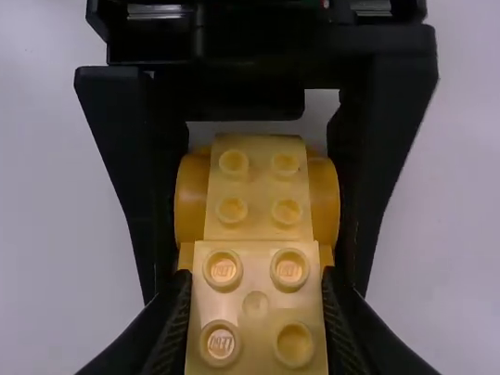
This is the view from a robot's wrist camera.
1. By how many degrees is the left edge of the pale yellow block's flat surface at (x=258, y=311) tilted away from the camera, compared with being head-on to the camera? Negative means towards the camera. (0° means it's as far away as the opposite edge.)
2
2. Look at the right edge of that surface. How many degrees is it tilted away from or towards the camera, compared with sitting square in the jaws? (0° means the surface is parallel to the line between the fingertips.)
1 degree towards
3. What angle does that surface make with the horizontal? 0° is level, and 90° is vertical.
7 degrees
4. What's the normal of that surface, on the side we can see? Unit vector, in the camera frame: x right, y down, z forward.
x=-0.05, y=-0.41, z=-0.91
